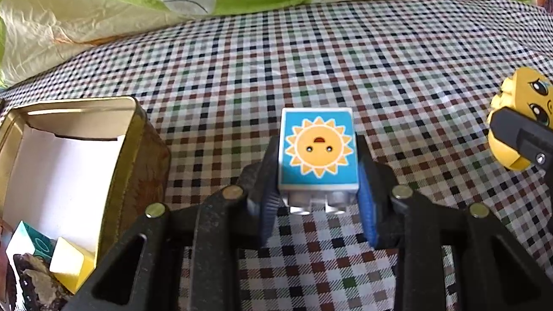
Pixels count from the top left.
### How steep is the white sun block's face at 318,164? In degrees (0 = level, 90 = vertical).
9 degrees

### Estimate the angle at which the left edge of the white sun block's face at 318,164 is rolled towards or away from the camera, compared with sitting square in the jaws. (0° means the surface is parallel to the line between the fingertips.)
0 degrees

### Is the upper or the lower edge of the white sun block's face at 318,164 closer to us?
the lower edge

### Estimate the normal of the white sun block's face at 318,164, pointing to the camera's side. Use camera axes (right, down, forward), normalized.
x=-0.11, y=-0.38, z=-0.92

